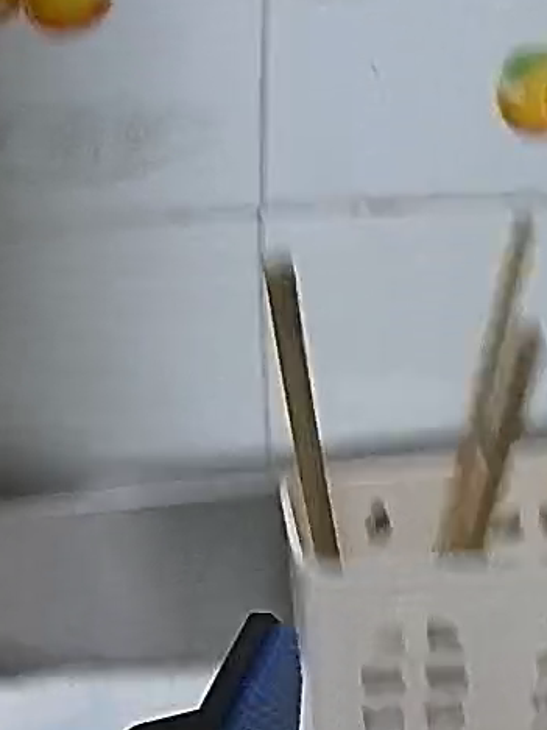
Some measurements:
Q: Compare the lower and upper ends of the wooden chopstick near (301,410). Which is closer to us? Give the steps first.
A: Ends: upper (277,258); lower (328,562)
Axis, lower to upper (right, down, forward): (-0.14, -0.81, -0.57)
Result: Upper.
